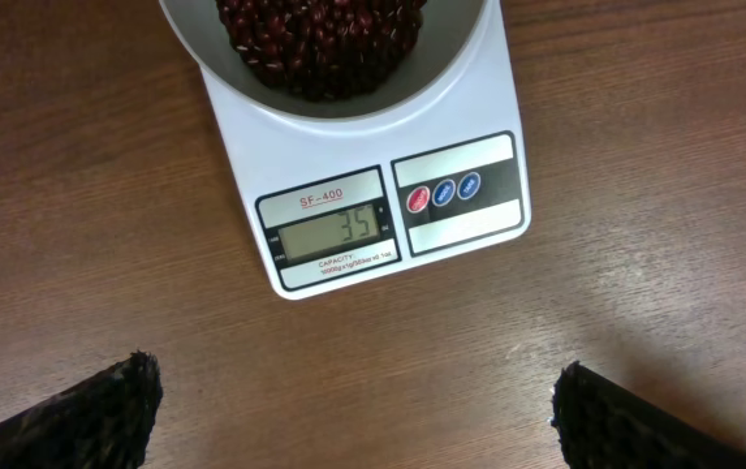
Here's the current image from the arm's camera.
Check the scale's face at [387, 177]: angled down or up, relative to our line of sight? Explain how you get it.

Normal (right, down, forward): [0.15, 0.27, -0.95]
Result: down

